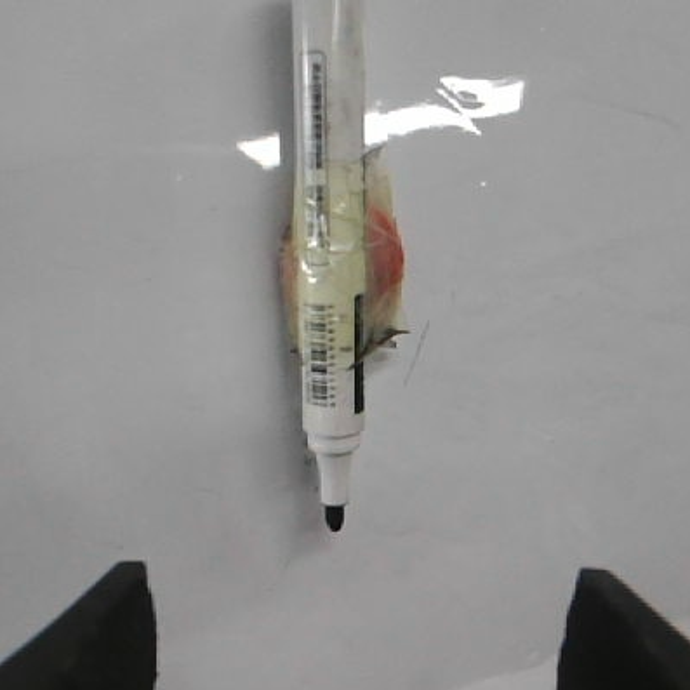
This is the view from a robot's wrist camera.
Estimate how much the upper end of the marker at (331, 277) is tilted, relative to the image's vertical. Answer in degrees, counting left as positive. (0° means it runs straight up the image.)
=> 0
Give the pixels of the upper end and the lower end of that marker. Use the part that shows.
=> (329, 0) and (333, 530)
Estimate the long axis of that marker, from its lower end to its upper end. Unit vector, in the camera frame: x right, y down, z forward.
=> [0.00, -0.99, -0.12]
